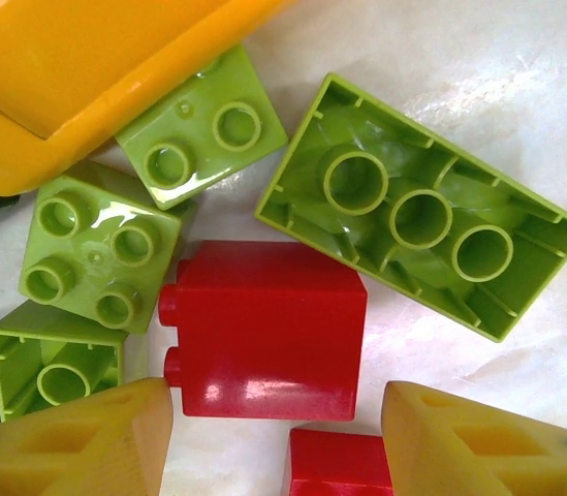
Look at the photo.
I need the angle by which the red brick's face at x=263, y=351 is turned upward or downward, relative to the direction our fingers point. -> 9° upward
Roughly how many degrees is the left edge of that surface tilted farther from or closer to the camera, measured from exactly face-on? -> 3° farther from the camera
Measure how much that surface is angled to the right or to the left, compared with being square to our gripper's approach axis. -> 1° to the left
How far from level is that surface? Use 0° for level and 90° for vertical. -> 2°
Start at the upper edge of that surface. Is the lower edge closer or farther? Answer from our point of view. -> farther
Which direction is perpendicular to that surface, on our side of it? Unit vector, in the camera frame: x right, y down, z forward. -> [0.00, 0.29, -0.96]
